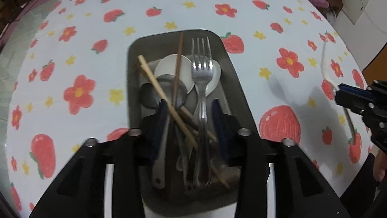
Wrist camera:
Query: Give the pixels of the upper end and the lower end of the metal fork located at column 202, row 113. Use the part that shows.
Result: column 202, row 37 and column 200, row 188
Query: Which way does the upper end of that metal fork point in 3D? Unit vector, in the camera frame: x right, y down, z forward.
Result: x=0.02, y=-0.96, z=0.27
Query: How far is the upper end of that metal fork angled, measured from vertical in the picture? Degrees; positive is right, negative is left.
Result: 0
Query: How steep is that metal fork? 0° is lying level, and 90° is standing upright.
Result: 3°
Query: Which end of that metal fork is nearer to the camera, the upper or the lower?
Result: The lower end
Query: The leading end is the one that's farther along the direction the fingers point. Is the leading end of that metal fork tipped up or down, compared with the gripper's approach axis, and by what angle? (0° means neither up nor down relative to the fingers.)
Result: Up by 43°
